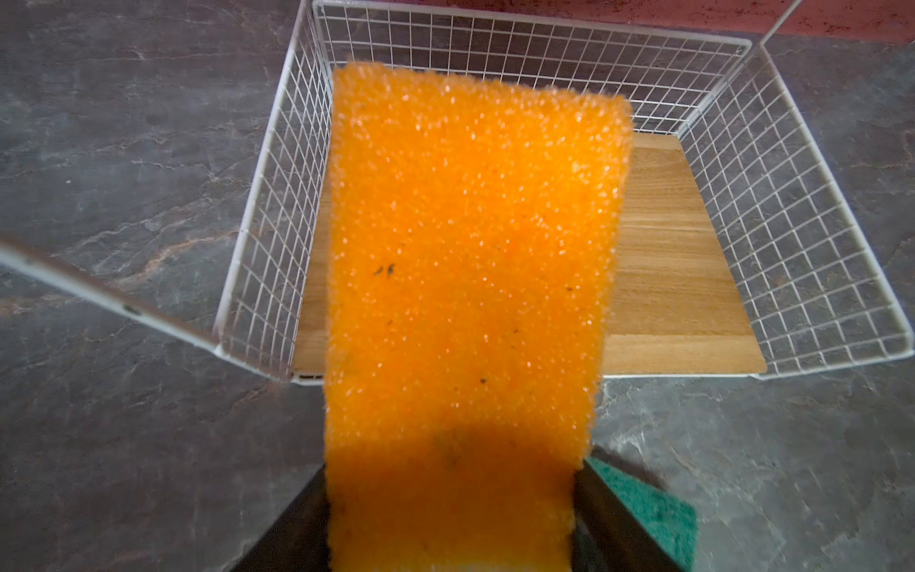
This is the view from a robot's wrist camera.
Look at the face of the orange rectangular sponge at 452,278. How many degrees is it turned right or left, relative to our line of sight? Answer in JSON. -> {"direction": "right", "degrees": 5}
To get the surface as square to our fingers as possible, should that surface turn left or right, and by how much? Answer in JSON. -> {"turn": "left", "degrees": 5}
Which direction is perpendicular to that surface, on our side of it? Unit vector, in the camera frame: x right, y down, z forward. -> (0.11, 0.09, -0.99)
